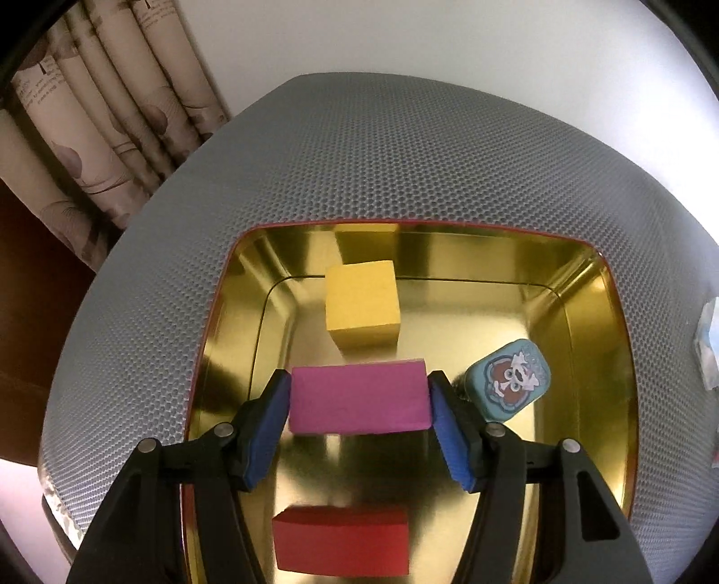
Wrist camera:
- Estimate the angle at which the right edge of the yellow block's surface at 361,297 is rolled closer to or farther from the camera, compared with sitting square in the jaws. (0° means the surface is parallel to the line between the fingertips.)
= closer by 7 degrees
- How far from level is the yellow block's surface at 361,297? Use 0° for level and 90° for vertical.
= 2 degrees
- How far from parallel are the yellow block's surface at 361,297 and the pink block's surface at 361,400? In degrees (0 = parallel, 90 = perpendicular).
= 2 degrees
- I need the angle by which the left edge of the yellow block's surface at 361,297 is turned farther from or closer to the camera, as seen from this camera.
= farther by 5 degrees
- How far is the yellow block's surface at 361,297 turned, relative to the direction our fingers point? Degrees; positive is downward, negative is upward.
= -38
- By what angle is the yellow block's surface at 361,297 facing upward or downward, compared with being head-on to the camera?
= up by 24 degrees
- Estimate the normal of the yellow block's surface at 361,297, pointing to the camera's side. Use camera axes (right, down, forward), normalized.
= [-0.10, -0.42, -0.90]
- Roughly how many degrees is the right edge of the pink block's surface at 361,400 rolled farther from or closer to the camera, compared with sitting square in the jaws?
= closer by 5 degrees
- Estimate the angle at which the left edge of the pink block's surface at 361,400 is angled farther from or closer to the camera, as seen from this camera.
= farther by 3 degrees
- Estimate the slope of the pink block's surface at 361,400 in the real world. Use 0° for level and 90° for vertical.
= 2 degrees
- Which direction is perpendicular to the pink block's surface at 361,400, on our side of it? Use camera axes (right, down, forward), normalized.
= [-0.07, -0.45, -0.89]
